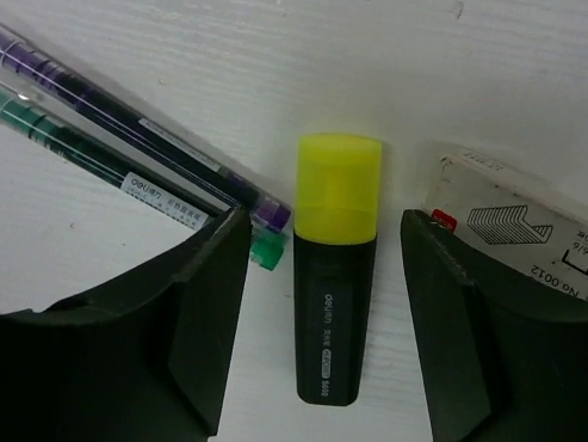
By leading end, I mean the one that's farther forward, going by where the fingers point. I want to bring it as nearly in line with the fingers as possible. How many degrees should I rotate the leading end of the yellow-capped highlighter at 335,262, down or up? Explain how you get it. Ends: upper 343,134; lower 328,404
Axis, lower to upper (right, down, forward): [0.01, -0.88, -0.48]
Fingers: [0.04, -0.84, 0.54]
Result: Turn it 61° down.
